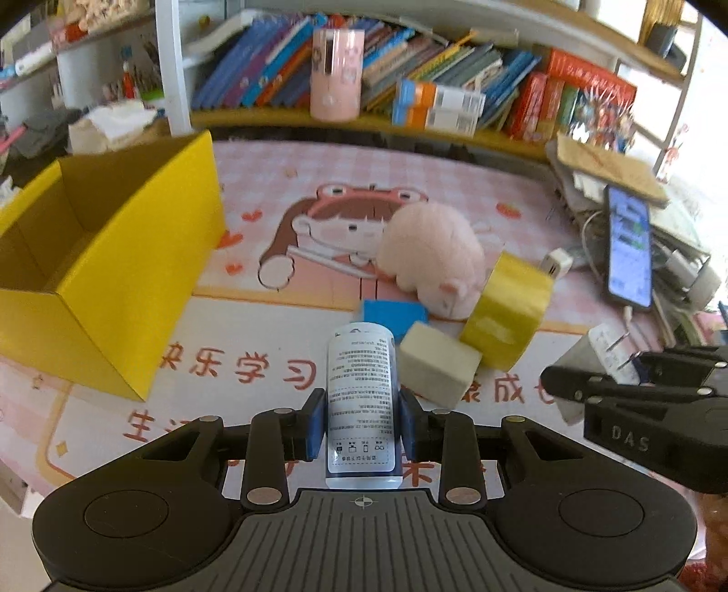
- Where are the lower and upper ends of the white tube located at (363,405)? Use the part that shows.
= (370,488) and (357,321)
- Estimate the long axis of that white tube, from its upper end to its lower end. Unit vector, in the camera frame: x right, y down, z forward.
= (0.08, 0.84, -0.54)
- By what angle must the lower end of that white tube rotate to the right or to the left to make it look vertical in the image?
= turn it 5 deg left
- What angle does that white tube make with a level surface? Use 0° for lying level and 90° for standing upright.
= 10 deg
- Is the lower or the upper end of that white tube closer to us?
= lower
